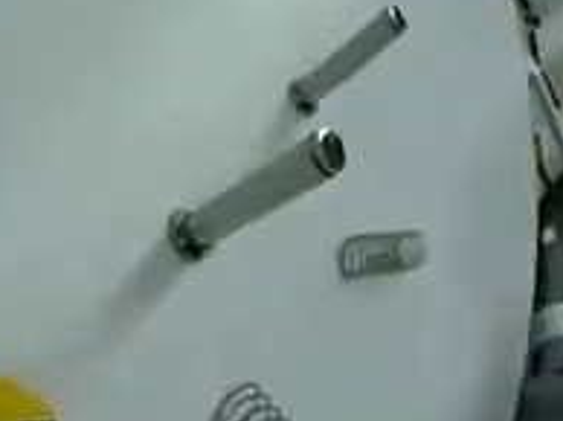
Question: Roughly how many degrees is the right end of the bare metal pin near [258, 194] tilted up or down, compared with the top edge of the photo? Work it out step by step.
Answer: Ends: right [341, 141]; left [172, 244]
Result: up by 31 deg

